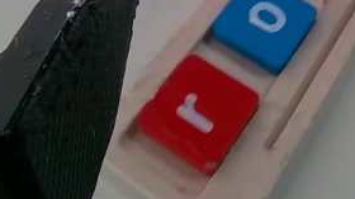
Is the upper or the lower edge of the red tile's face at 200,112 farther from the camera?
upper

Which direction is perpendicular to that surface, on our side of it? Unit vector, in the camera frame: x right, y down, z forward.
[-0.01, -0.37, -0.93]

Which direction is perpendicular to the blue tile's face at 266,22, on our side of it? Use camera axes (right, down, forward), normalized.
[-0.04, -0.37, -0.93]

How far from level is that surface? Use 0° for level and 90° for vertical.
1 degree

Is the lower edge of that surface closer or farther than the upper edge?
closer

